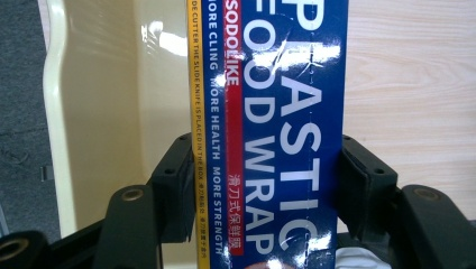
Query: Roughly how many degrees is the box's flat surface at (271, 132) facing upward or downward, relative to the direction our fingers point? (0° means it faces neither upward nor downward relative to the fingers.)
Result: 11 degrees up
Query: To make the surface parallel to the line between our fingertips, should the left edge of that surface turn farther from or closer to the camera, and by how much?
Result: Turn it 4 degrees farther from the camera
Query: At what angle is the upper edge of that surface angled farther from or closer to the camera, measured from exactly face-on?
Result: 7 degrees closer
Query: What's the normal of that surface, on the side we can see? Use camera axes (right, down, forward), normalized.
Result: [0.07, 0.12, -0.99]
